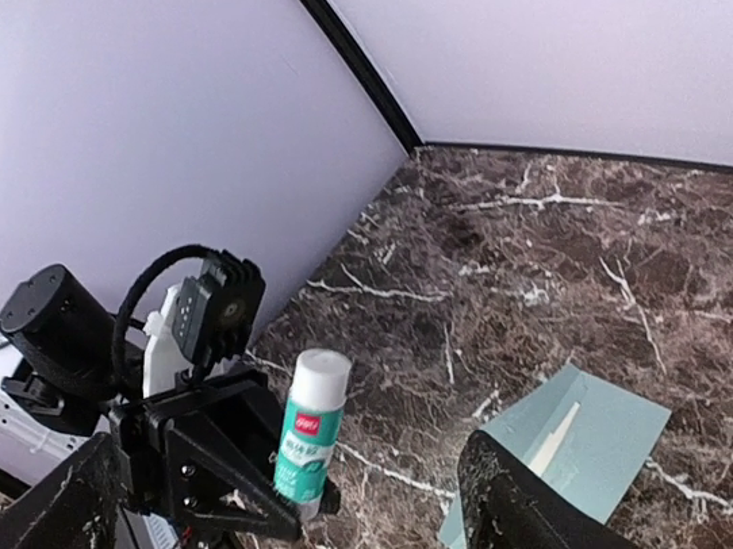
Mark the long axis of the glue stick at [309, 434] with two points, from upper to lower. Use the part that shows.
[325, 349] and [292, 519]
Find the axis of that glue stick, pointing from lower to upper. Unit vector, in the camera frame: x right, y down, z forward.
(0.17, -0.96, -0.22)
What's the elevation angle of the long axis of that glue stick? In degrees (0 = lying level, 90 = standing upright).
40°
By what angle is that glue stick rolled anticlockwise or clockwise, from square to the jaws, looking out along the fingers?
9° clockwise
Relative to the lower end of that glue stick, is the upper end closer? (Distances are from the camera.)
yes
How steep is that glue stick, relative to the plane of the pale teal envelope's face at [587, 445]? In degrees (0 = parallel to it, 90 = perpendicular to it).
41°
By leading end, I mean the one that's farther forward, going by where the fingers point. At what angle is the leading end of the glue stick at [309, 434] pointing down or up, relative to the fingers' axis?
73° up
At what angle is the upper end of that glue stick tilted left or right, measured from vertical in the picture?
11° right
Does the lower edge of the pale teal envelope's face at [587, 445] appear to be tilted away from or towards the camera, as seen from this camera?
towards the camera
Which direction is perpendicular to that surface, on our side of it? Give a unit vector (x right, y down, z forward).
(-0.49, -0.62, -0.61)
